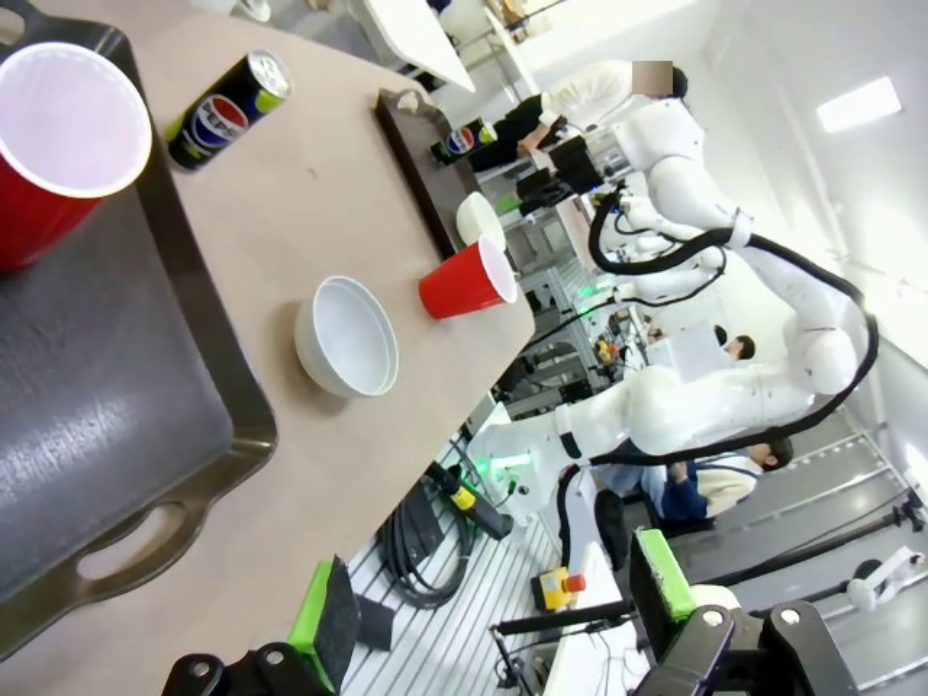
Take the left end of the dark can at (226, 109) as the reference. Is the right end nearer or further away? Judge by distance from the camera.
nearer

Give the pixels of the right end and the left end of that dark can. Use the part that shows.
(283, 64) and (172, 157)

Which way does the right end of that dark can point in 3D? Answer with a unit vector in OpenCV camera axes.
[0.87, -0.37, -0.34]

